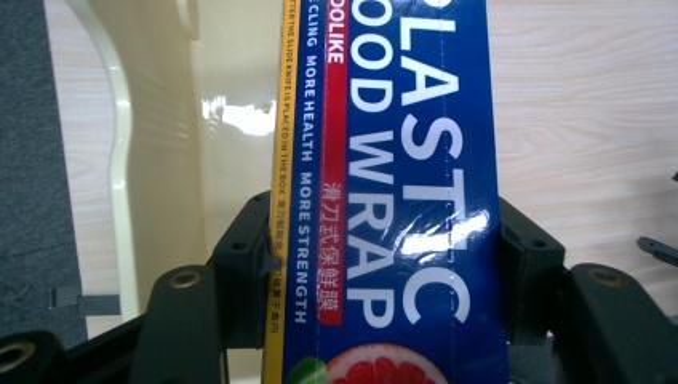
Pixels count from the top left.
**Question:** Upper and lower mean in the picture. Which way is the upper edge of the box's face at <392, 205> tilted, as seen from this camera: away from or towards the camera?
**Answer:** Away from the camera.

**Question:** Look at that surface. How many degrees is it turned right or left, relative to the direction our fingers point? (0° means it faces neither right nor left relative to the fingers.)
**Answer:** 2° right.

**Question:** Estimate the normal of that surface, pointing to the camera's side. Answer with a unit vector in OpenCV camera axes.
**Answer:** x=0.04, y=-0.21, z=-0.98

